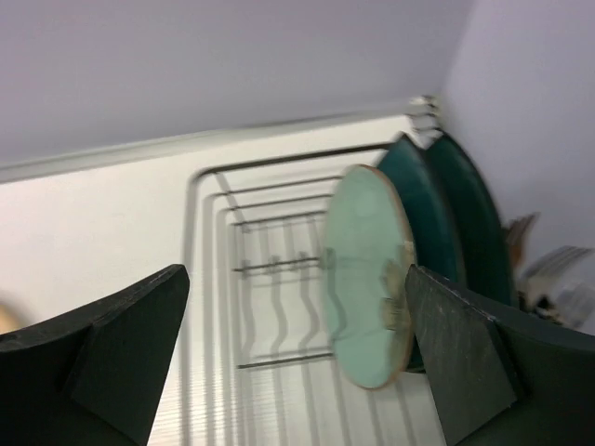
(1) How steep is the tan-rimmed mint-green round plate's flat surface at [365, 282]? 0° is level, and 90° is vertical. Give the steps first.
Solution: Normal (right, down, forward): [-0.96, 0.01, -0.29]
Up: [-0.07, -0.48, -0.87]
Result: 71 degrees
